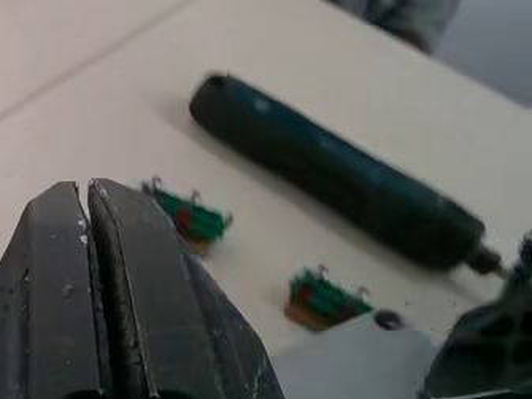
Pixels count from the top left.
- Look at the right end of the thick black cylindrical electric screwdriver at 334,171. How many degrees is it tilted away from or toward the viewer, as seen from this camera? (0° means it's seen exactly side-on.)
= away by 6 degrees
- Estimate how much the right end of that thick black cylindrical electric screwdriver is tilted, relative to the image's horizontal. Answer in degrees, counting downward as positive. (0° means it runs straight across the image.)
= 31
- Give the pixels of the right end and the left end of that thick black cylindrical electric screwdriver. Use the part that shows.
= 498,272 and 198,88
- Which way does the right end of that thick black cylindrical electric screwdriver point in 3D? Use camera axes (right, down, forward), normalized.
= [0.83, 0.56, 0.05]
